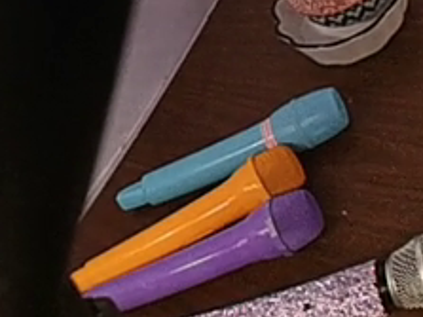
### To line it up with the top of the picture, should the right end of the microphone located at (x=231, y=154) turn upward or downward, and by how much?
turn it 24° downward

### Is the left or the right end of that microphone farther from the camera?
the left end

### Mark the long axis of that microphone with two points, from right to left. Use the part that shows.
(x=343, y=100) and (x=117, y=202)

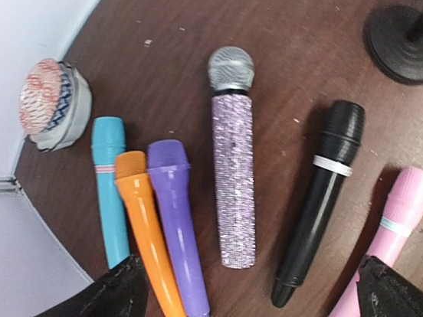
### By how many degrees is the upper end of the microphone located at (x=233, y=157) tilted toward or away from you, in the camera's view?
1° toward me

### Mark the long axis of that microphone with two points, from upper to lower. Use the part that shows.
(x=233, y=46) and (x=235, y=268)

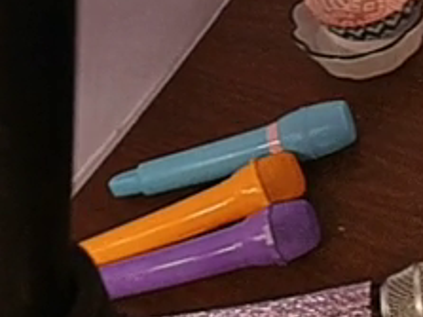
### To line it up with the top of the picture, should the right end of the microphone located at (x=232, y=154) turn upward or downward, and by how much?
turn it 17° downward

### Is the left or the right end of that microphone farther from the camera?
the left end

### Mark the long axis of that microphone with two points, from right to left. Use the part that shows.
(x=352, y=114) and (x=110, y=190)

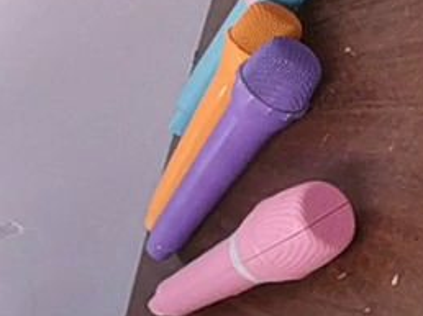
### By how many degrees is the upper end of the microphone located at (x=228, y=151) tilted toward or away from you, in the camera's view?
46° toward me

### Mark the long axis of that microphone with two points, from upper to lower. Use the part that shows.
(x=305, y=46) and (x=154, y=258)

